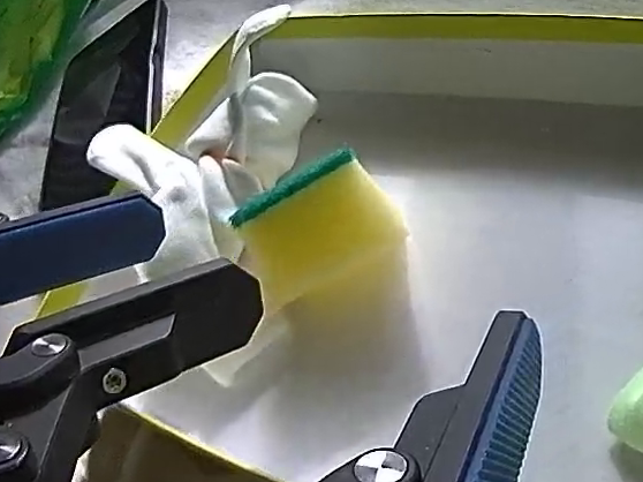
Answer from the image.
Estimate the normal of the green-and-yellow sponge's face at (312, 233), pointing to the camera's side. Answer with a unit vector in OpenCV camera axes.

x=-0.20, y=0.25, z=-0.95

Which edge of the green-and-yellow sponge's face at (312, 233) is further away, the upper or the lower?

The lower edge

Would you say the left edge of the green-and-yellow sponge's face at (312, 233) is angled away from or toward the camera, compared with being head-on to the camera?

Away from the camera

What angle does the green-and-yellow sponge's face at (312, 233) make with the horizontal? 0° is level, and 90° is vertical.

54 degrees

